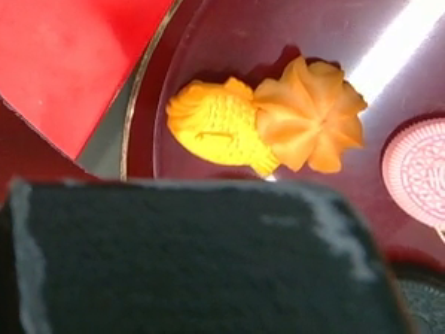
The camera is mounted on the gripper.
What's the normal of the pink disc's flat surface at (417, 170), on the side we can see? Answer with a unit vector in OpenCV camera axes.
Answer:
(-0.04, 0.41, -0.91)
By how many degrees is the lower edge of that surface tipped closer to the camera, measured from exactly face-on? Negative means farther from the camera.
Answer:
-24
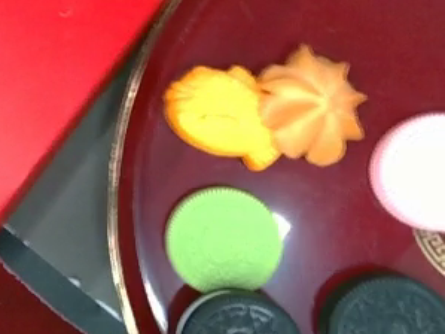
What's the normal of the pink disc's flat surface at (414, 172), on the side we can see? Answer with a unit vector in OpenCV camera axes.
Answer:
(0.15, 0.02, -0.99)
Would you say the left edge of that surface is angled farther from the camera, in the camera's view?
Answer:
No.
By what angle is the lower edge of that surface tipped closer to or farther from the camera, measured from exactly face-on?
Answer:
1° farther.
